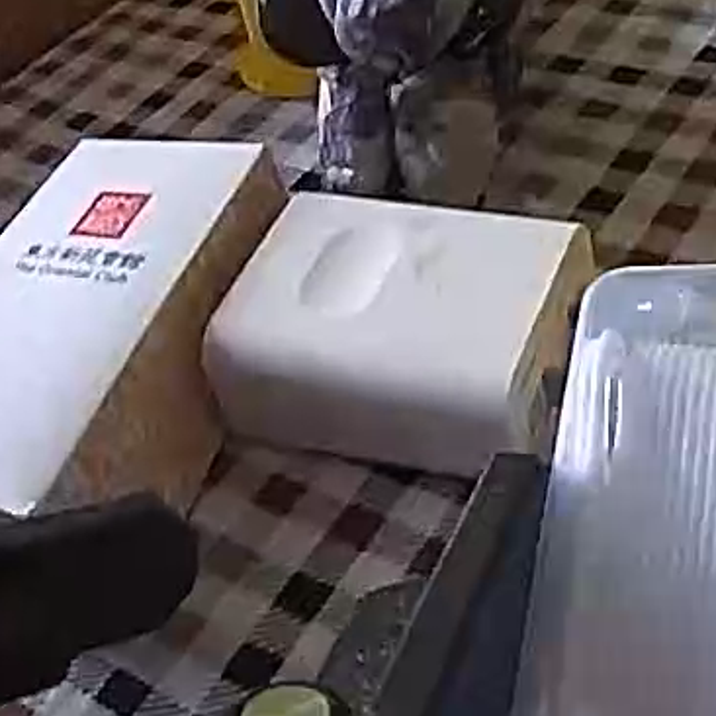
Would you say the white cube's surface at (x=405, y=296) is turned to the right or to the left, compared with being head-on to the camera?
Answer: To the left
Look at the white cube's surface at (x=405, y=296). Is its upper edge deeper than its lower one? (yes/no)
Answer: Yes
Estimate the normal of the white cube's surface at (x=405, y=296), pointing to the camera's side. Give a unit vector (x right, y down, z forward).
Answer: [-0.26, -0.65, -0.72]
